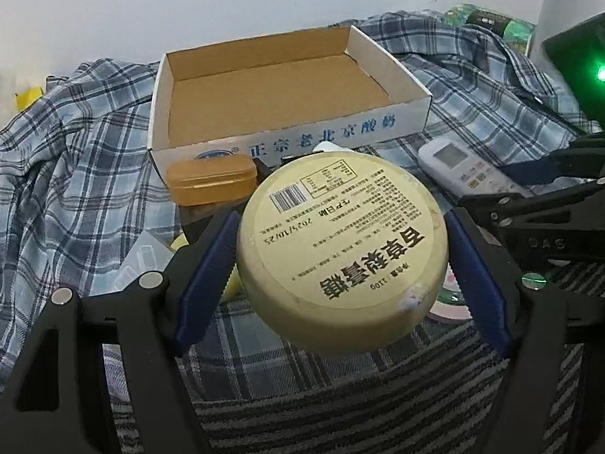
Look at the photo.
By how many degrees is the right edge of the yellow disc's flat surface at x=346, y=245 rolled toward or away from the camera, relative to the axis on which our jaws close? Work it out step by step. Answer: Normal (right, down, forward): [-0.06, -0.48, -0.88]
Line between the fingertips: [0.99, 0.02, -0.10]
Result: Away by 1°
